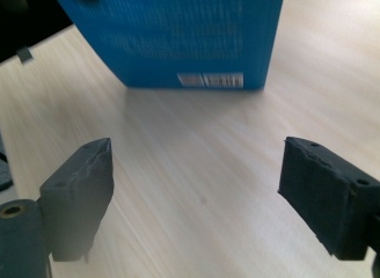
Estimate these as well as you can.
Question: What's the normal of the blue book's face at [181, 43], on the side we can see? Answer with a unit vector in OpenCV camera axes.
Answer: x=-0.15, y=0.93, z=-0.35

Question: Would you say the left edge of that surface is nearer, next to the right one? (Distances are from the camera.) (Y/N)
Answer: N

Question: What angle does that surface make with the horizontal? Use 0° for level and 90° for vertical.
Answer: 78 degrees

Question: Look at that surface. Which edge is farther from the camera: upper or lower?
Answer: the lower edge

